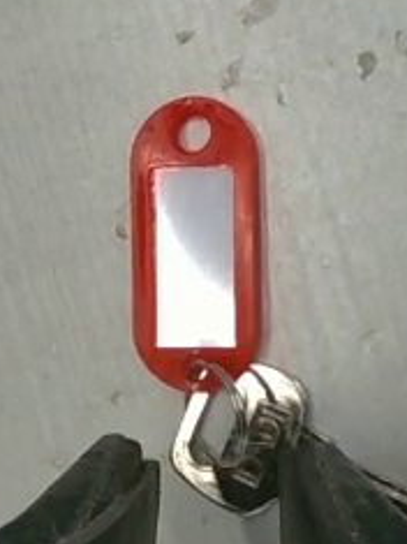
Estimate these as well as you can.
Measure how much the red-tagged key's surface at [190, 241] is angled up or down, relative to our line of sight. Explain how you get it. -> Normal (right, down, forward): x=-0.30, y=-0.03, z=-0.95
Result: Up by 3 degrees.
